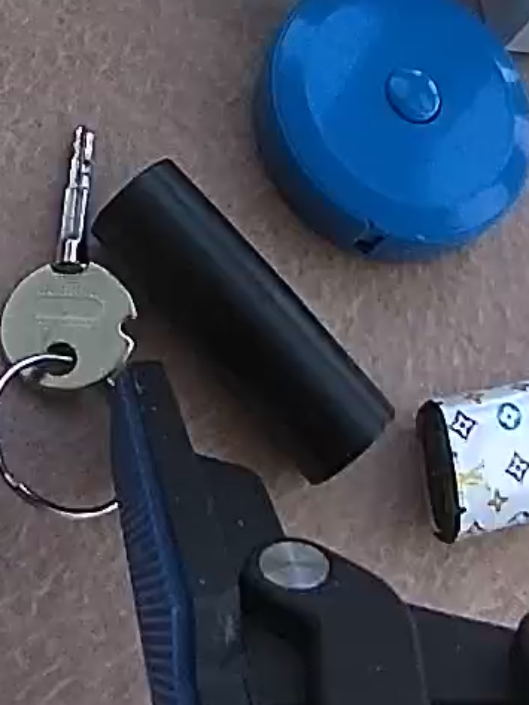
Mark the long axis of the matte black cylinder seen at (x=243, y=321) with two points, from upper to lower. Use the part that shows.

(x=120, y=187) and (x=363, y=455)

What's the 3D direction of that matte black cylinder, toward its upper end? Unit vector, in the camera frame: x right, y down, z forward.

[-0.67, -0.74, -0.03]

